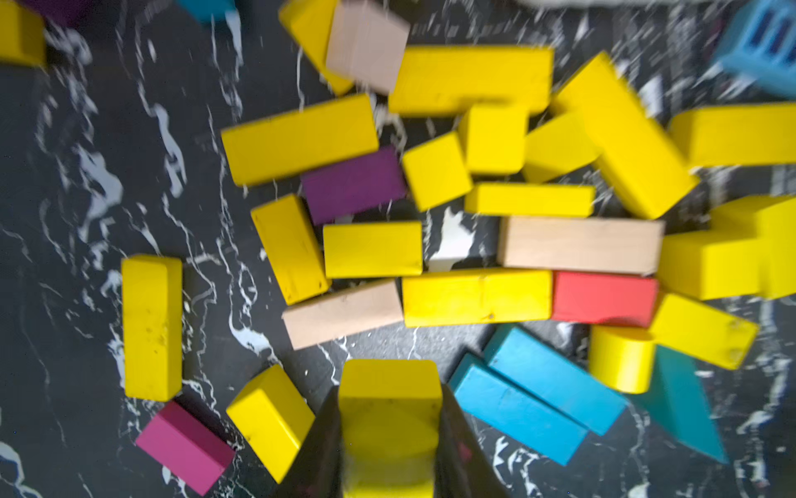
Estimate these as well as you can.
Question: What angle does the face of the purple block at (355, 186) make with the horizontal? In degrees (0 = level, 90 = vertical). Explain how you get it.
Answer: Normal (right, down, forward): (-0.03, 0.19, -0.98)
Up: (0.00, 0.16, -0.99)
Result: 2 degrees

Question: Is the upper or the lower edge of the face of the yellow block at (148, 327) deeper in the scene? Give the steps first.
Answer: Normal (right, down, forward): (0.00, 0.15, -0.99)
Result: Lower

